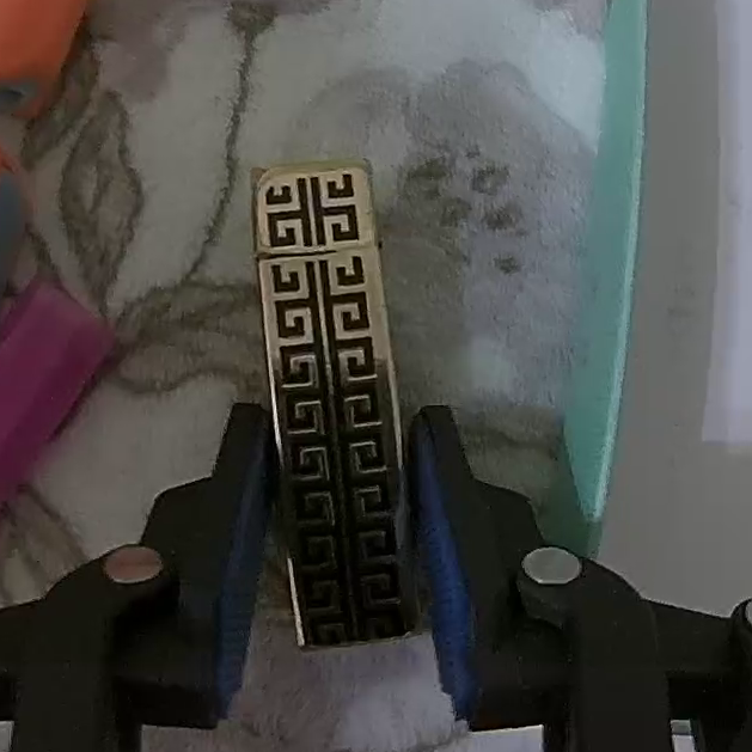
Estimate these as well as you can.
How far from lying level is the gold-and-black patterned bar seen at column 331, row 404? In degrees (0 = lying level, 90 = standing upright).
1°
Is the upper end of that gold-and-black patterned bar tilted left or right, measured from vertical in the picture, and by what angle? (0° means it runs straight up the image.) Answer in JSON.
{"direction": "left", "degrees": 5}
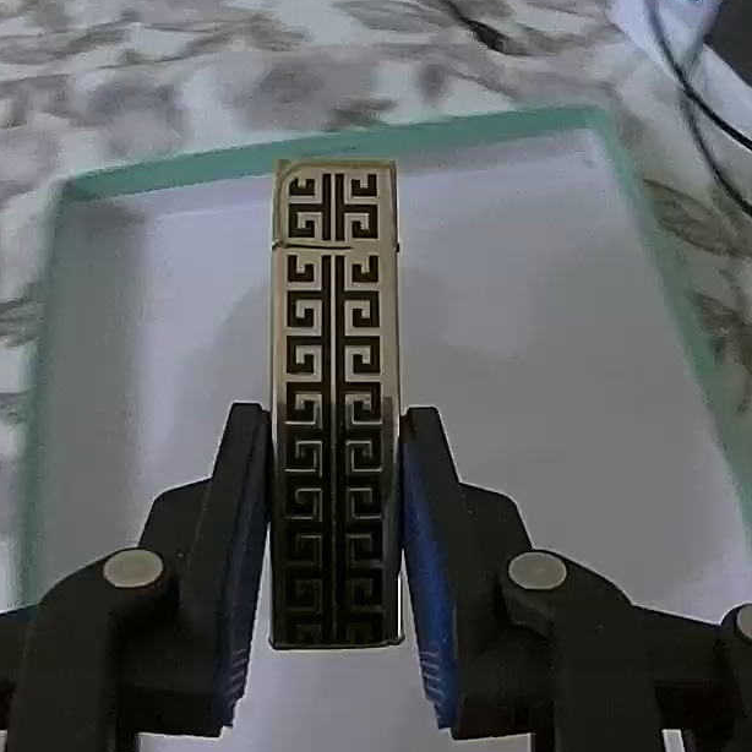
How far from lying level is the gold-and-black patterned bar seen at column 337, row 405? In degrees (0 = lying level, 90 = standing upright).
21°
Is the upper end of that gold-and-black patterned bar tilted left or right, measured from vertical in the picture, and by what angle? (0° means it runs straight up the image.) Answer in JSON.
{"direction": "right", "degrees": 1}
